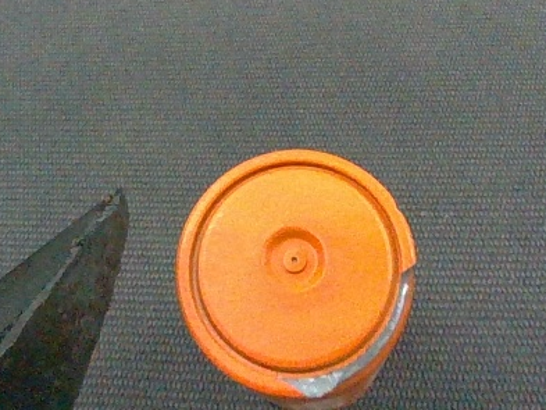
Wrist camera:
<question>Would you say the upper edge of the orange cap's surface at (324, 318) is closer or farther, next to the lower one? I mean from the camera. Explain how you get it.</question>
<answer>Normal (right, down, forward): [-0.08, -0.35, -0.93]
Result: Farther</answer>
